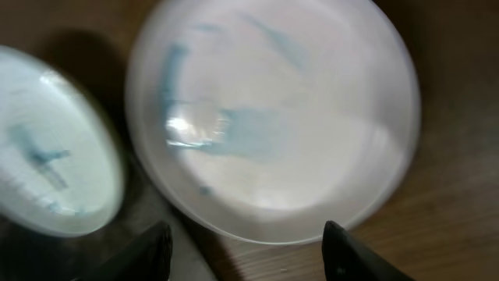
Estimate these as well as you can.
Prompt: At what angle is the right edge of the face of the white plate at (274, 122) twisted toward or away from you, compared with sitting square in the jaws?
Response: 16 degrees toward me

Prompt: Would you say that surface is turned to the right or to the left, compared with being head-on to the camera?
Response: to the left

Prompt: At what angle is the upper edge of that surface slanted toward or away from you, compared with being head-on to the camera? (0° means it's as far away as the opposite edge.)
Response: 12 degrees toward me

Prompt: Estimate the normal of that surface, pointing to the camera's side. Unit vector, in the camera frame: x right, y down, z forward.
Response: (-0.27, 0.27, -0.92)

